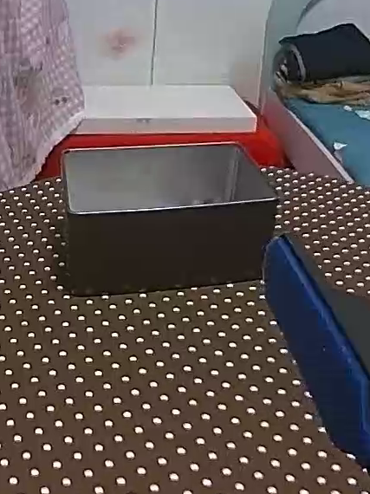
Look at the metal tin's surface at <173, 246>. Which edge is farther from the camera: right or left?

Right.

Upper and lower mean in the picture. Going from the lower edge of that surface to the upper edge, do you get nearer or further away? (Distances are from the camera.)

Nearer.

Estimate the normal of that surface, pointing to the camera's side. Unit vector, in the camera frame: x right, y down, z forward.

x=0.24, y=0.57, z=-0.79

